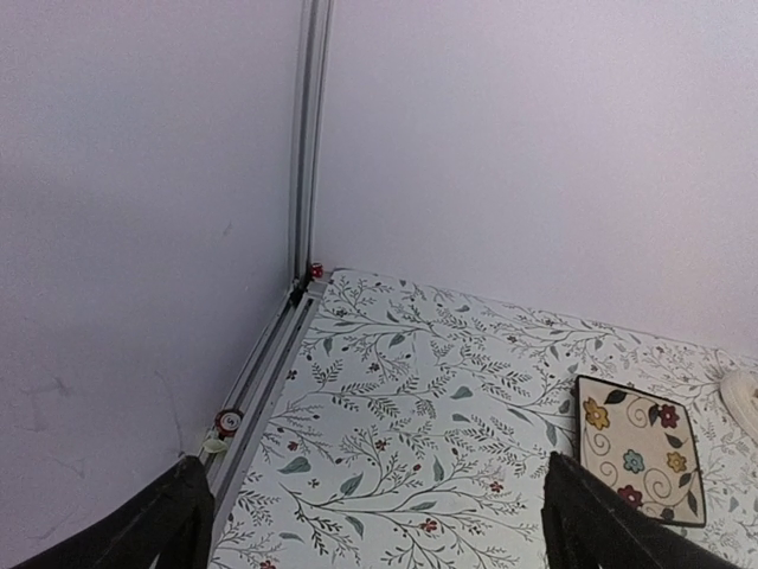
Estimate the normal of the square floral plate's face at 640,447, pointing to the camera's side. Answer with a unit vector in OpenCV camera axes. x=0.13, y=-0.77, z=-0.63
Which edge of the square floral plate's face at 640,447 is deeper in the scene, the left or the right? the right edge
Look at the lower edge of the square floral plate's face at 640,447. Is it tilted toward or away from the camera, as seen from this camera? toward the camera
